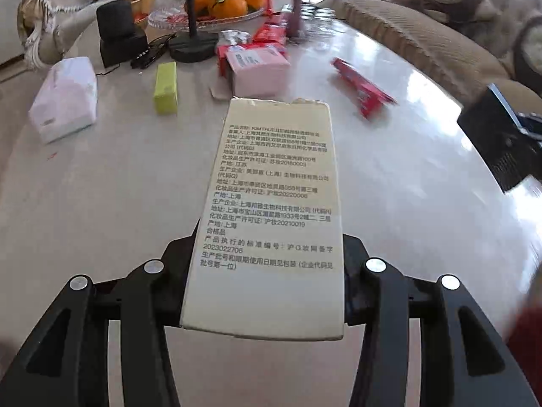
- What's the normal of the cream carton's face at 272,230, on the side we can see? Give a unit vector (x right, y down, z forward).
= (0.09, -0.44, -0.90)
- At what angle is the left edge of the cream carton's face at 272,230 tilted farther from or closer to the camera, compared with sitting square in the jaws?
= 3 degrees closer
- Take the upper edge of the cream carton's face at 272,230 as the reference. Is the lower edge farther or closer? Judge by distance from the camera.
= closer
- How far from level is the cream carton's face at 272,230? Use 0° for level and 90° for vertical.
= 8 degrees
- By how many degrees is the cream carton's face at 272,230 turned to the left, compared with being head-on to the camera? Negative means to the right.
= -6
